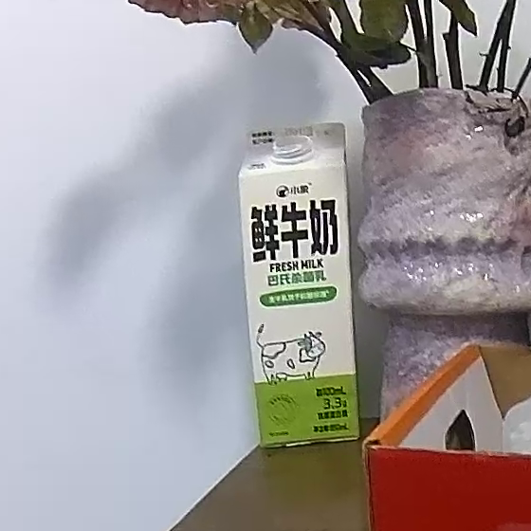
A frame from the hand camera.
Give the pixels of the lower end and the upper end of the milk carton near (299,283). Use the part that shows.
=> (310,442) and (294,126)
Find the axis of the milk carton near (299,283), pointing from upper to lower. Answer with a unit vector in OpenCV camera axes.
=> (0.08, 1.00, 0.01)
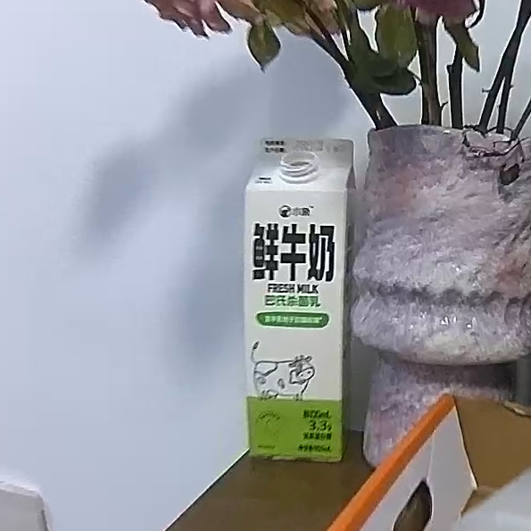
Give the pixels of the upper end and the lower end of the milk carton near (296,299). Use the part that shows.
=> (304,138) and (297,461)
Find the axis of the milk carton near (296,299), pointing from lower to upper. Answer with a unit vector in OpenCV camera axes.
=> (0.01, -0.99, -0.12)
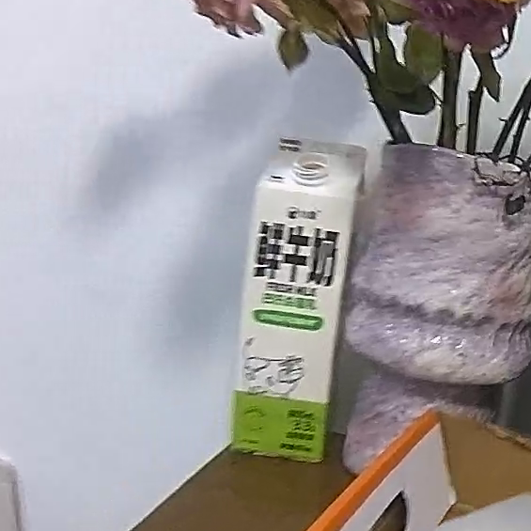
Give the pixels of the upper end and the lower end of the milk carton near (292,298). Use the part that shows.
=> (315,140) and (278,457)
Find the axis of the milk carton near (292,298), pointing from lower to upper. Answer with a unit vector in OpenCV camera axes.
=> (0.10, -0.98, -0.15)
